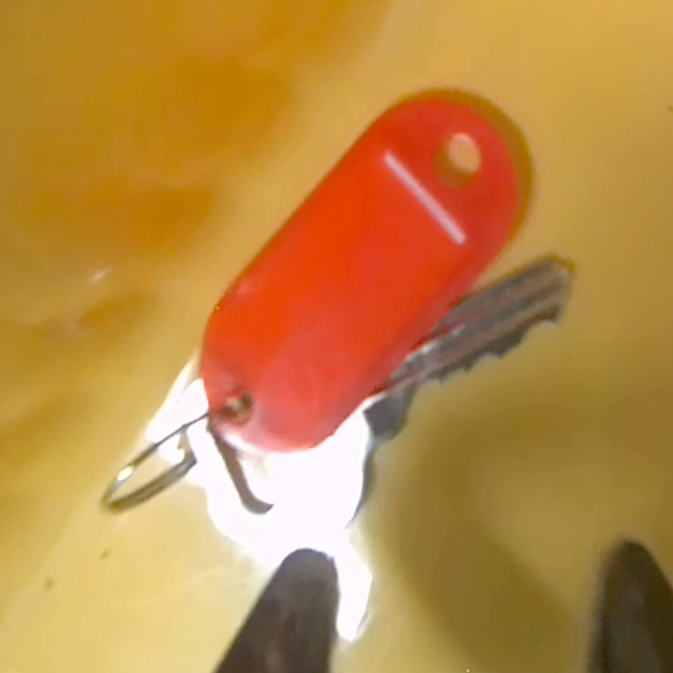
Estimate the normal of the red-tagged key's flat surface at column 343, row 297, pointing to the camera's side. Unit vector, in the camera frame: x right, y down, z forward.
x=-0.20, y=0.34, z=-0.92

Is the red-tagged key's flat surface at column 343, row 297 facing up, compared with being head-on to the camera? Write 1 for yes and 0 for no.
0

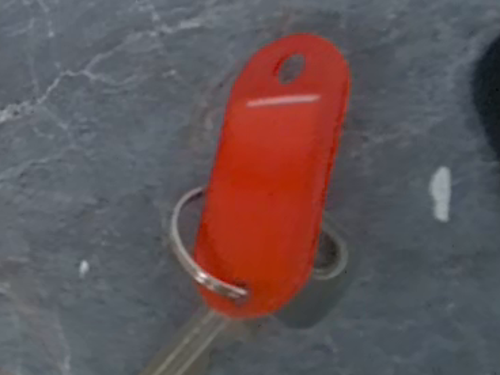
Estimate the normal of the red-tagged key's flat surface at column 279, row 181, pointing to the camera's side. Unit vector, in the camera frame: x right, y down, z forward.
x=-0.42, y=-0.37, z=-0.82

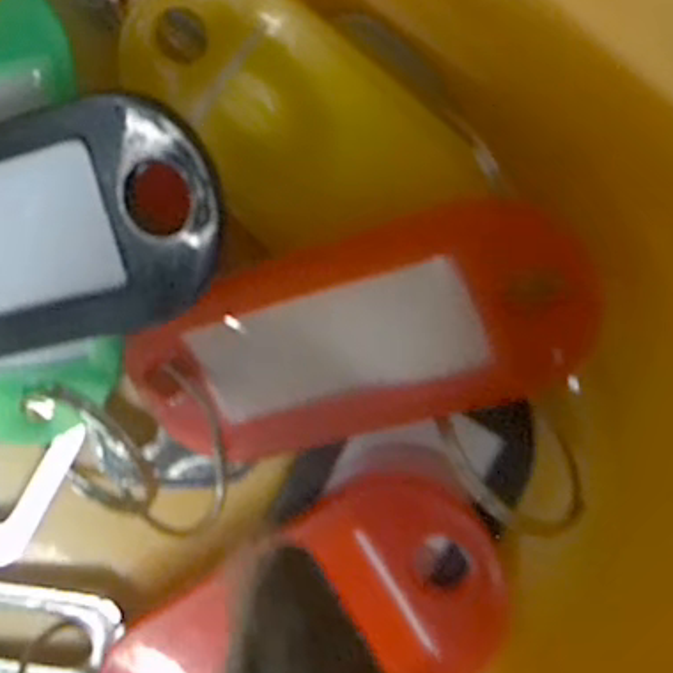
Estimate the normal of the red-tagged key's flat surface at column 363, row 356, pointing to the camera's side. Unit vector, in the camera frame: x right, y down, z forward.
x=-0.02, y=0.61, z=-0.79

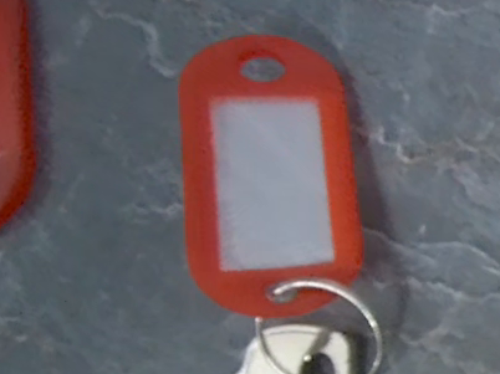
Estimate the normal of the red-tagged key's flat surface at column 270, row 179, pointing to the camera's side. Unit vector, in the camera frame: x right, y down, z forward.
x=-0.26, y=-0.52, z=-0.81

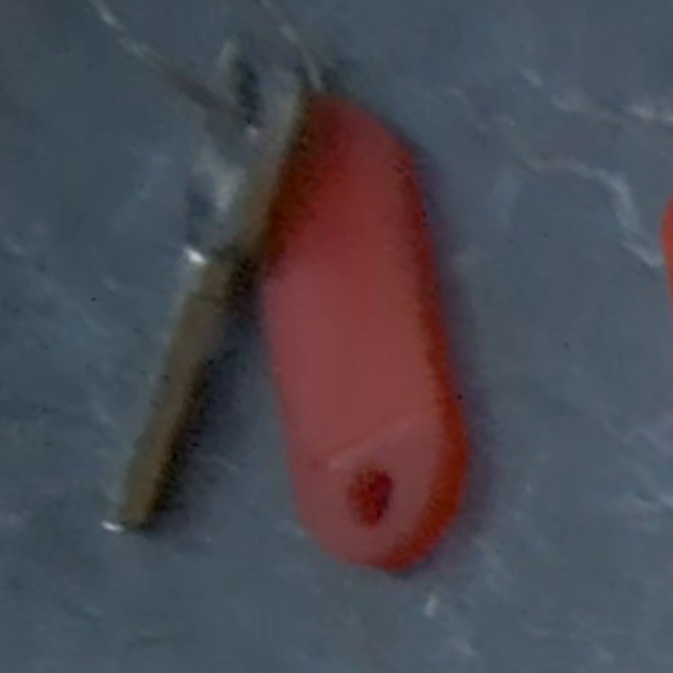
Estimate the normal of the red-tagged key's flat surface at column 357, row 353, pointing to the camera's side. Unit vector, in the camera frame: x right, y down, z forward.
x=-0.82, y=-0.34, z=-0.45

